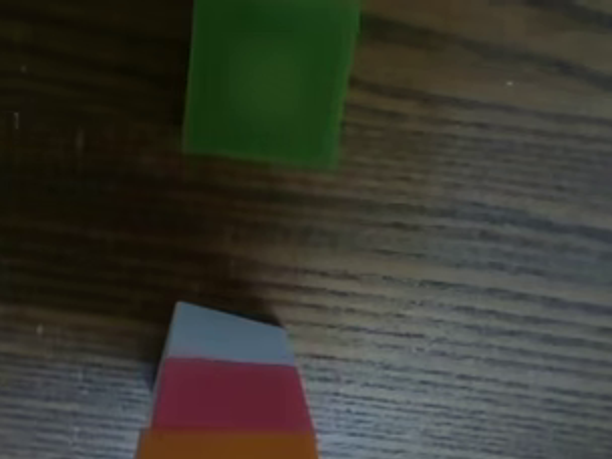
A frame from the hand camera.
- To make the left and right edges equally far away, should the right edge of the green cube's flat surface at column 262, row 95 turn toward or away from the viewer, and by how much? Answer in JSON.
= {"turn": "away", "degrees": 3}
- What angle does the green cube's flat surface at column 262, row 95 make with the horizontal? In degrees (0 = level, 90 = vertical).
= 7 degrees
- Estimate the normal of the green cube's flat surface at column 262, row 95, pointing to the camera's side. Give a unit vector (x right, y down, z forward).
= (0.01, 0.20, -0.98)
